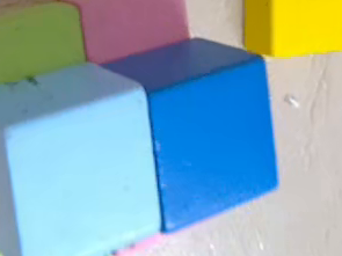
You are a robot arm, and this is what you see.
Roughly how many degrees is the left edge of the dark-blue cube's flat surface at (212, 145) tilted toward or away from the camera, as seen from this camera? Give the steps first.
Normal (right, down, forward): (0.49, 0.20, -0.85)
Result: 33° toward the camera
